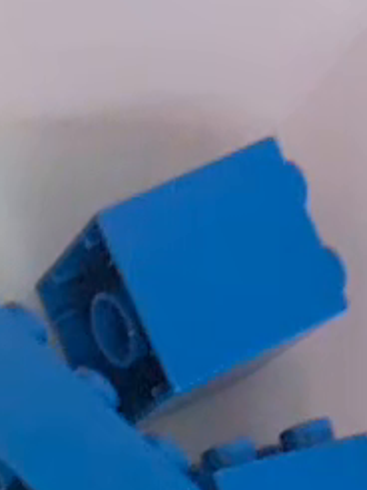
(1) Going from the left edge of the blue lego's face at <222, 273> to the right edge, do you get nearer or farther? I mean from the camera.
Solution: Farther.
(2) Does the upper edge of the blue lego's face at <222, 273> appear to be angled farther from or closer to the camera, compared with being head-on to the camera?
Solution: Farther from the camera.
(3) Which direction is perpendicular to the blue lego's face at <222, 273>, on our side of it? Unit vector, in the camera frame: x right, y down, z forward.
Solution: (0.43, -0.38, -0.82)
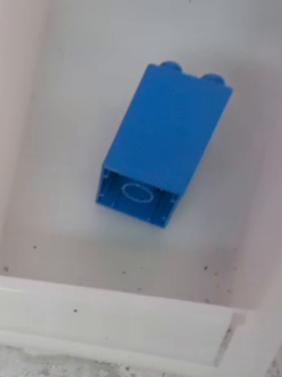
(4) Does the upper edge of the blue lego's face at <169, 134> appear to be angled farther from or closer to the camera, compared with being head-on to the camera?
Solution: Farther from the camera.
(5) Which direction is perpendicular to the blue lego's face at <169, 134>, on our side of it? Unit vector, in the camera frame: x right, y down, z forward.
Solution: (0.09, -0.41, -0.91)
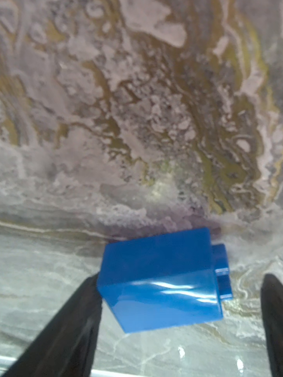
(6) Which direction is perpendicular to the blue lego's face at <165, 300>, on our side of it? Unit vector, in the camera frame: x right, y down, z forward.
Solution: (-0.08, 0.65, -0.76)
